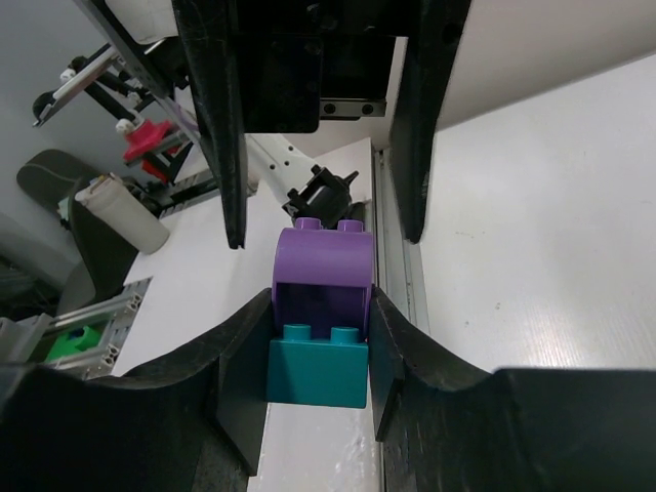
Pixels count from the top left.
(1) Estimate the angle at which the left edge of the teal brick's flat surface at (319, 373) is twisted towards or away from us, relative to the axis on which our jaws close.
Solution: Away by 1°.
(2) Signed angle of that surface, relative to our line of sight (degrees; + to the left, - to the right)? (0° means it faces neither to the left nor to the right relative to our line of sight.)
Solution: 4
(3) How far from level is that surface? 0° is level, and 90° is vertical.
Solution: 52°.
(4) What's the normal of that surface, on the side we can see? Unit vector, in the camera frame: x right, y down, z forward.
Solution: [-0.04, 0.06, -1.00]
